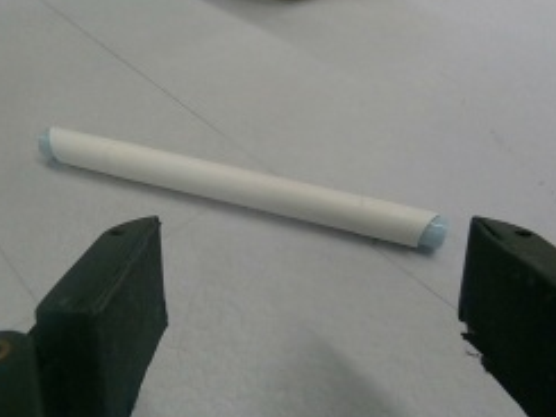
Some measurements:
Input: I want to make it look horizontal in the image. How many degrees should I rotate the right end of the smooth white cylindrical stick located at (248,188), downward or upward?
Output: Turn it 12 degrees up
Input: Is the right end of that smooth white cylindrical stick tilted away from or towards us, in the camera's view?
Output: Towards
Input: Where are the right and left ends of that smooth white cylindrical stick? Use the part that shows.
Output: (446,232) and (41,142)
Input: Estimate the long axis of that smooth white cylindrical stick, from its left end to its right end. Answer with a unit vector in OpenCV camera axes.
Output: (0.96, 0.22, -0.15)
